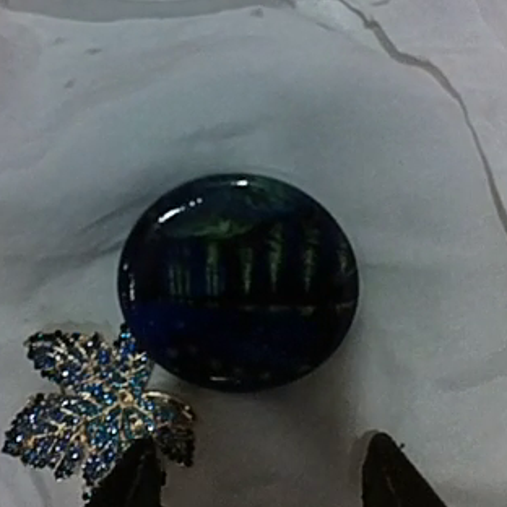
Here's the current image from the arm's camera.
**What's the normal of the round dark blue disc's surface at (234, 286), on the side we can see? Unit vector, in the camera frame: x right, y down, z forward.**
x=0.01, y=0.24, z=-0.97

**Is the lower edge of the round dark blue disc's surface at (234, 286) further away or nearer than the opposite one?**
Further away.

